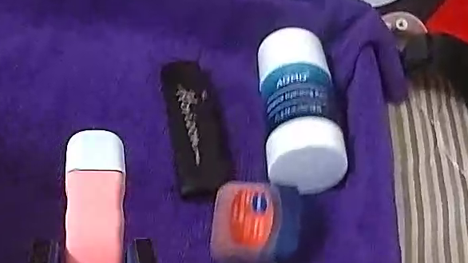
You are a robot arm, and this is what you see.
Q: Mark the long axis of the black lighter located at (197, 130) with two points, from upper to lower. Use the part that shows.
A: (183, 60) and (210, 201)
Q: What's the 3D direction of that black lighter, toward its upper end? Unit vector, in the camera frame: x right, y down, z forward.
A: [-0.20, -0.78, 0.59]
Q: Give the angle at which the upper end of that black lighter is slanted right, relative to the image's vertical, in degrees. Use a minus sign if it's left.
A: -11
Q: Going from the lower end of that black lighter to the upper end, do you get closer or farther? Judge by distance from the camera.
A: farther
